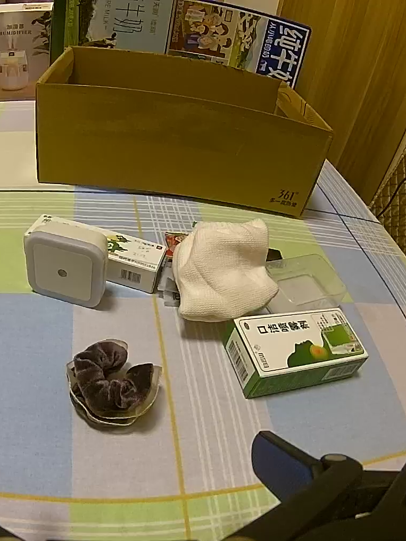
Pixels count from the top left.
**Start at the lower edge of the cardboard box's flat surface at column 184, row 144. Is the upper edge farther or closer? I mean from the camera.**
Closer

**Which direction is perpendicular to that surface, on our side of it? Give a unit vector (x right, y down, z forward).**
x=0.09, y=0.71, z=-0.70

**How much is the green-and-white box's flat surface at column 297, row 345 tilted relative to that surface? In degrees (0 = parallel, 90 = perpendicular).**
87 degrees

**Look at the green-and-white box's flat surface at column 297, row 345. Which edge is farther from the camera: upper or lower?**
Upper

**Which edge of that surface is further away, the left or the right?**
Right

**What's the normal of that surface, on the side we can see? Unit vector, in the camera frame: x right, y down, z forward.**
x=0.24, y=-0.73, z=-0.64

